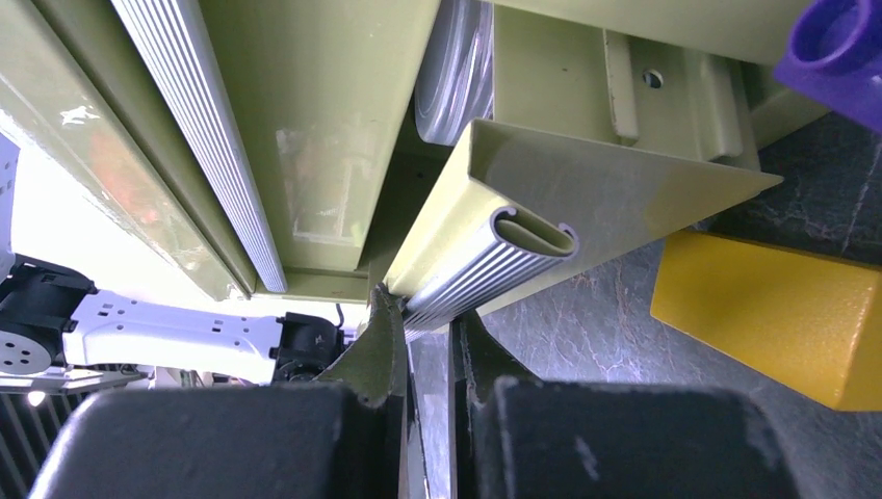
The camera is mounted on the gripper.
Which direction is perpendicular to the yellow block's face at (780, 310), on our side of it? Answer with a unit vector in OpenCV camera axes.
(-0.97, -0.08, -0.21)
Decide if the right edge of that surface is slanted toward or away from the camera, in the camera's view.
toward the camera
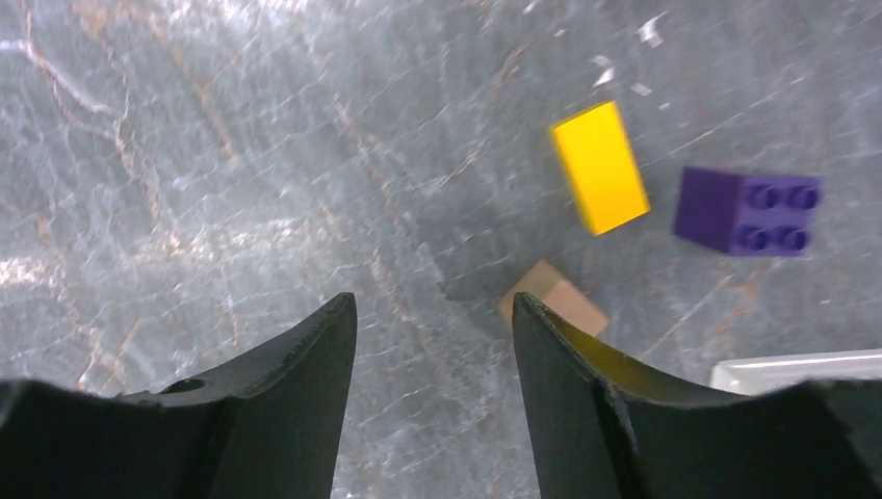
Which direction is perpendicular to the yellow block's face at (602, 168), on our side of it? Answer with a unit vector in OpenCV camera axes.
(0.08, 0.26, -0.96)
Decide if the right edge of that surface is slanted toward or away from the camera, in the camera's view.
away from the camera
